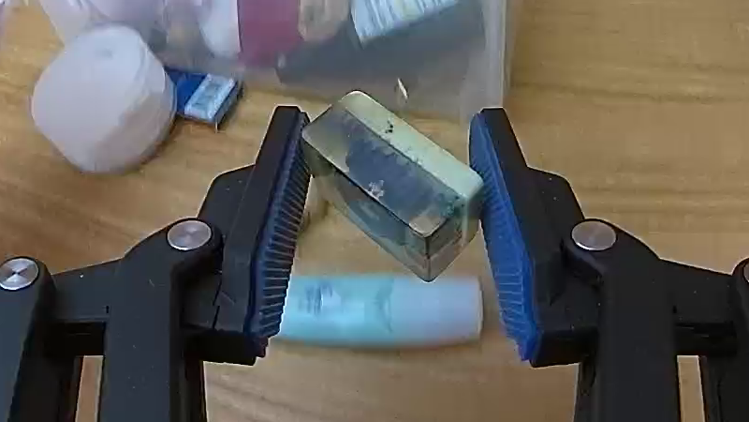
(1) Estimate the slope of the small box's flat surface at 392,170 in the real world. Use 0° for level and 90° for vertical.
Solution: 11°.
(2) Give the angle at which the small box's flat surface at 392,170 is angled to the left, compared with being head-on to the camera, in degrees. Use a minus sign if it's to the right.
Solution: 9
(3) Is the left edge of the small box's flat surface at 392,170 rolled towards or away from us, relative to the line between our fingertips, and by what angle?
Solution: Away by 9°.
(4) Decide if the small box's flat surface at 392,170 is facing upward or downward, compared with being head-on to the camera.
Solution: Up.
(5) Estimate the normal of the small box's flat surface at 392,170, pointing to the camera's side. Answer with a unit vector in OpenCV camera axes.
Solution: [-0.17, -0.36, -0.92]
